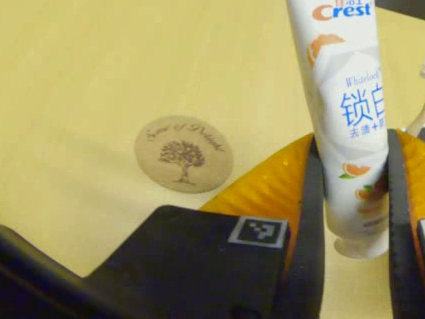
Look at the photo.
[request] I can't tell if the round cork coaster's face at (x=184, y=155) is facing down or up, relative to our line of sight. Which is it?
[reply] up
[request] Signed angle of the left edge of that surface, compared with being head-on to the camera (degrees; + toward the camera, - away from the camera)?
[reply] 0
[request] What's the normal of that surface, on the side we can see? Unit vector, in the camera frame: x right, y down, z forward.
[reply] x=0.08, y=-0.36, z=-0.93
